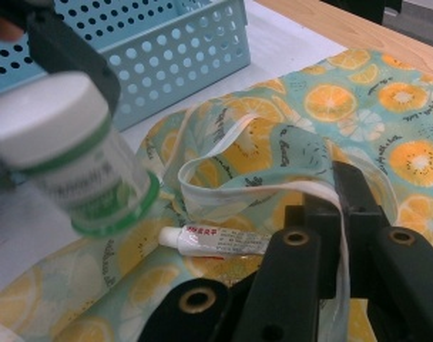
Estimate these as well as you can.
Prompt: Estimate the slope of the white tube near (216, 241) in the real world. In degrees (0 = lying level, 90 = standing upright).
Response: 0°.

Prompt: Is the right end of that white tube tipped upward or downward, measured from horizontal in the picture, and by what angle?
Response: 4° down.

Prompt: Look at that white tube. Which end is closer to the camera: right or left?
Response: Right.

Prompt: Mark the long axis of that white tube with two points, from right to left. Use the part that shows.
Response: (269, 245) and (158, 237)

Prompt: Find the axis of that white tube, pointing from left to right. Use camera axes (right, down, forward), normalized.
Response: x=0.91, y=0.03, z=-0.42

